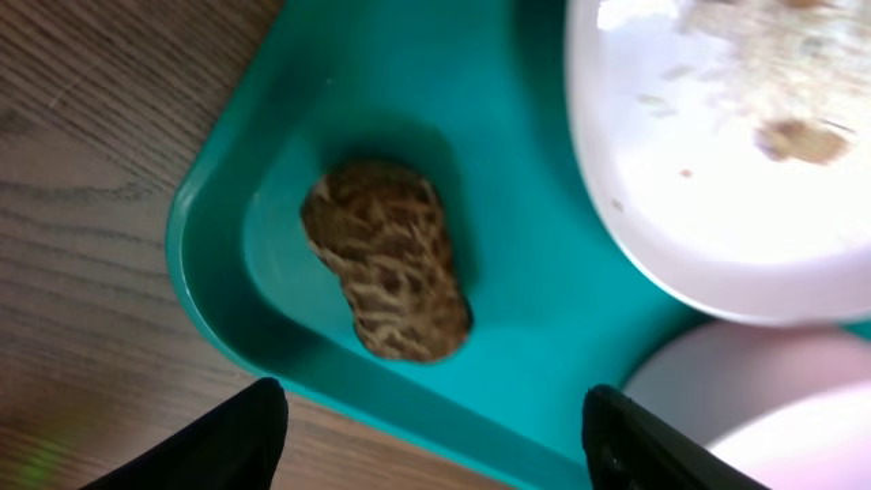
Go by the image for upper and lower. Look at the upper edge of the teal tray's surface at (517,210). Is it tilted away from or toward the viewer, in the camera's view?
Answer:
Toward the viewer.
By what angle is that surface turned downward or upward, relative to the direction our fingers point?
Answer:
4° downward.
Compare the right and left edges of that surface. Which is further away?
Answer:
The right edge.
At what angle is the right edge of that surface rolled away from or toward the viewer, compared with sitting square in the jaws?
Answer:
6° away from the viewer.
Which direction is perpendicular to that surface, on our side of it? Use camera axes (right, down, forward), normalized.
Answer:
(0.10, 0.49, -0.87)
